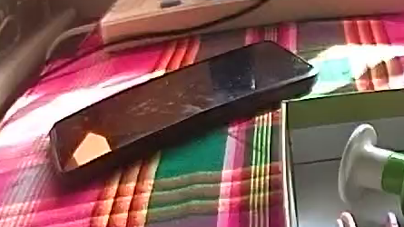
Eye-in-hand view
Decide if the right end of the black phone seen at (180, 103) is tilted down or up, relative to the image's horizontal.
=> up
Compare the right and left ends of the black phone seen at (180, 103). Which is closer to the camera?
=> the left end
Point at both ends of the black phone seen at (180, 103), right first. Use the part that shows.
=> (312, 54) and (54, 163)
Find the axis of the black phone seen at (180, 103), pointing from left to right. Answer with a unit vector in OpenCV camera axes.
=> [0.90, -0.34, 0.25]
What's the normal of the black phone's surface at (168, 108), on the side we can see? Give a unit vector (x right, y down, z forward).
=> [-0.21, -0.87, -0.45]
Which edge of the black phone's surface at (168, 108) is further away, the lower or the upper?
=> the upper edge
